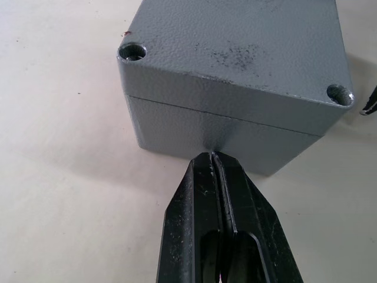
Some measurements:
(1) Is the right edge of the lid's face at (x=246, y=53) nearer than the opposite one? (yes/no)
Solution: no
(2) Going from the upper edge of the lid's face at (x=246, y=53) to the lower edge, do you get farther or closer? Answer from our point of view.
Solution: closer
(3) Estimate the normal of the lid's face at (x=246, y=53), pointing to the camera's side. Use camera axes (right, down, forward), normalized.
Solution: x=0.11, y=-0.46, z=-0.88
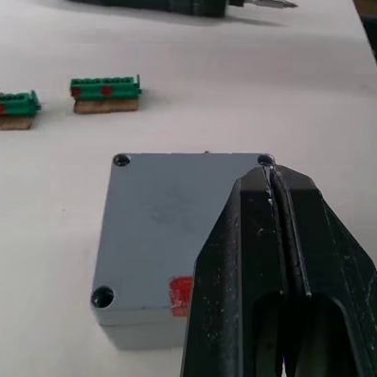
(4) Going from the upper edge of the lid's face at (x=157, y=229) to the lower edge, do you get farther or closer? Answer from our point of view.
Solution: closer
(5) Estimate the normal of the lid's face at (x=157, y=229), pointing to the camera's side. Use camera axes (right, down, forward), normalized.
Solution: x=0.03, y=-0.56, z=-0.83
